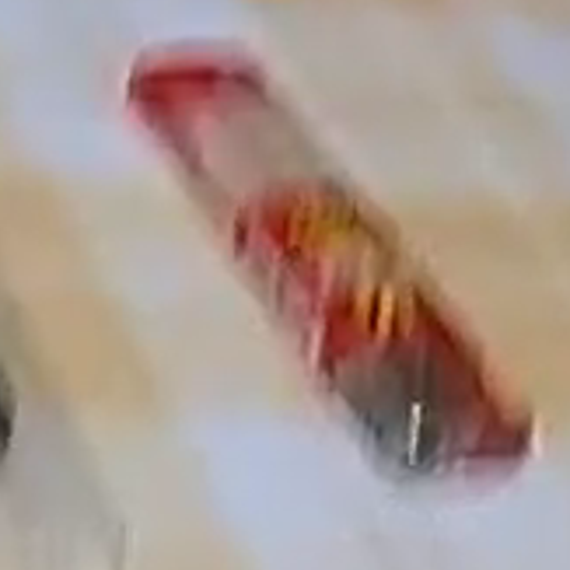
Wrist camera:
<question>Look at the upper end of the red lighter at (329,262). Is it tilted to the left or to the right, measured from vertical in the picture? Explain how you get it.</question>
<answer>Ends: upper (157,43); lower (494,486)
Result: To the left</answer>
